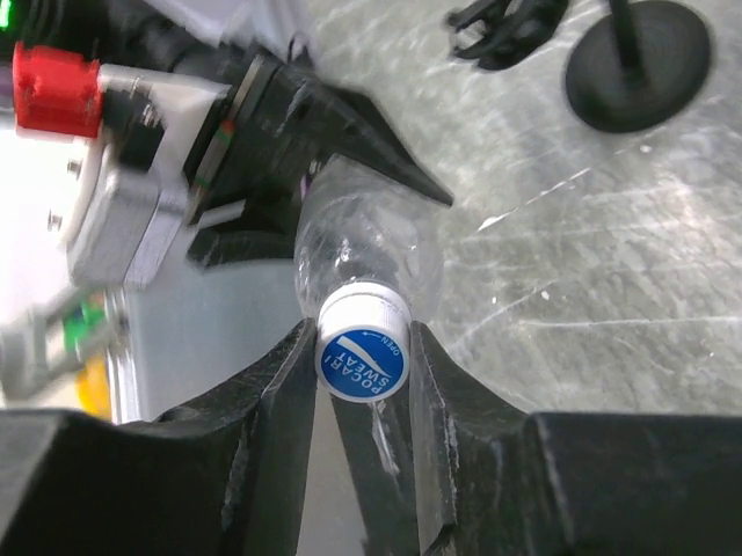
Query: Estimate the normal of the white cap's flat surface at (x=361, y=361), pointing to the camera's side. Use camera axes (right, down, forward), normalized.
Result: (-0.05, 0.39, -0.92)
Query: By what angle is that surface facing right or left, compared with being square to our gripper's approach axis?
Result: 1 deg left
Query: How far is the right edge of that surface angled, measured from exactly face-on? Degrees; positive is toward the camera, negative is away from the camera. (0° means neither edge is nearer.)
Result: 5
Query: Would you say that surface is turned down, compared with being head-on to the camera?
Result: yes
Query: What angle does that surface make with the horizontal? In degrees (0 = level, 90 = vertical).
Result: 45 deg
